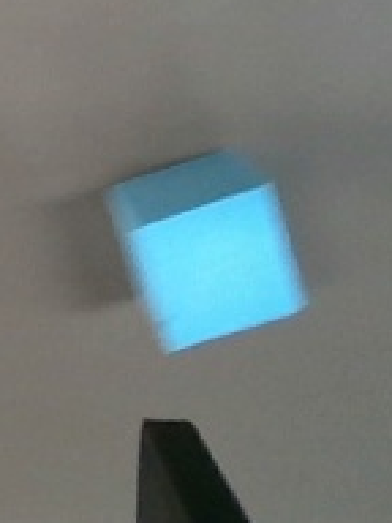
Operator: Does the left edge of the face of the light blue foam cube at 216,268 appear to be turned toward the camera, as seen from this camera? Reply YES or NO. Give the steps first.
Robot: Normal (right, down, forward): x=0.24, y=0.35, z=-0.91
Result: YES
